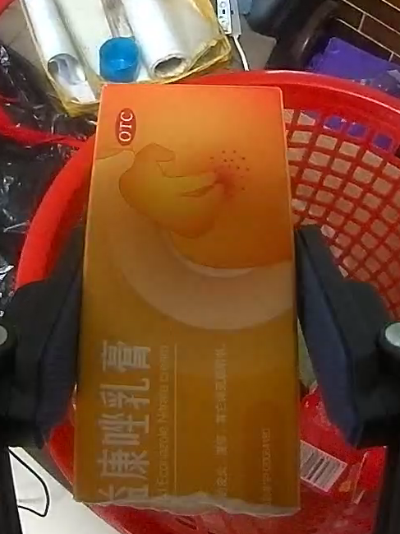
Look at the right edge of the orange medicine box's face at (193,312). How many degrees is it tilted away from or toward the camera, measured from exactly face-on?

3 degrees away

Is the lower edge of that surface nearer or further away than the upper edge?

nearer

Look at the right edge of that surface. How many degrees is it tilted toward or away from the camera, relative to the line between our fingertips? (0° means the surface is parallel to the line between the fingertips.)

2 degrees away

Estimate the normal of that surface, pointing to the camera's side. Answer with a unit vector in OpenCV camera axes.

(0.06, -0.26, -0.96)

